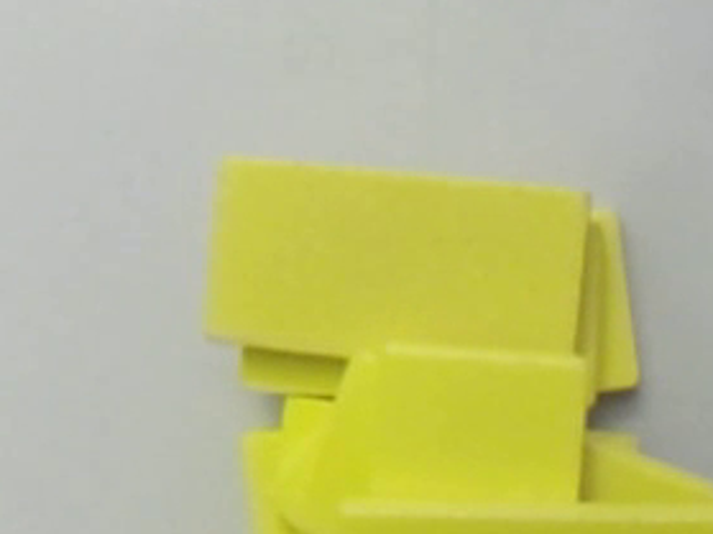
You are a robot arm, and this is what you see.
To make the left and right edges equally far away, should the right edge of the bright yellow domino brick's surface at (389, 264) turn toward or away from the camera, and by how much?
turn it 11° away from the camera
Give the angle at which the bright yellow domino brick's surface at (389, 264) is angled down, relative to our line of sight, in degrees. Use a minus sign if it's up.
-1
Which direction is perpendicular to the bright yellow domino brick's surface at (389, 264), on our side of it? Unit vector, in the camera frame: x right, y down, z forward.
(-0.21, -0.02, -0.98)
